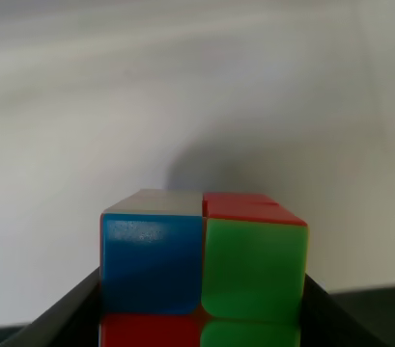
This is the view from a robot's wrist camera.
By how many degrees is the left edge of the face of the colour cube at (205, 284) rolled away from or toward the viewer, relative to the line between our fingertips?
0°
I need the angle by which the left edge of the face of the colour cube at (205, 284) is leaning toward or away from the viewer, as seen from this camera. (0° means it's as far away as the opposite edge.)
0°
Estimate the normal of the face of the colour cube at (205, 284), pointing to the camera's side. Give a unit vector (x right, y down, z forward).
[-0.03, 0.07, -1.00]
